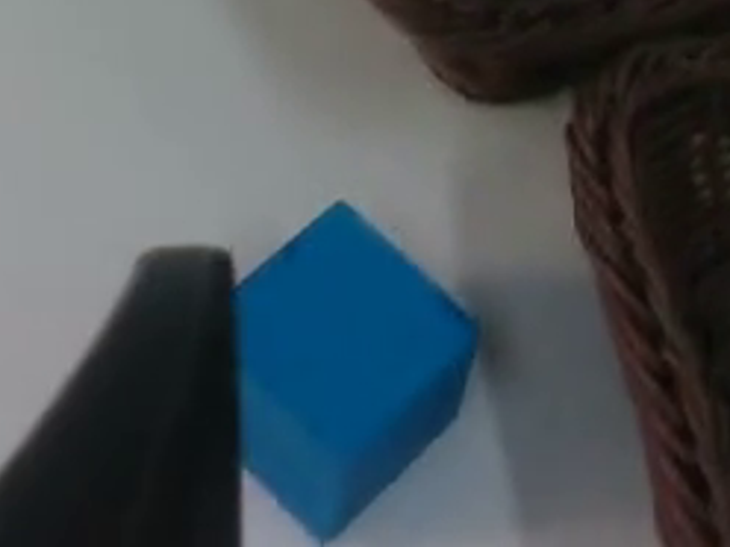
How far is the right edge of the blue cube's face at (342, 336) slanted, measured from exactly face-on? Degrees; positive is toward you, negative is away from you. -5
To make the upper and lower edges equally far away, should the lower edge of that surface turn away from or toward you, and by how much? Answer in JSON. {"turn": "away", "degrees": 28}
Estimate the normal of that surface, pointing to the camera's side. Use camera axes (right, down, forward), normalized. x=0.08, y=-0.50, z=-0.86
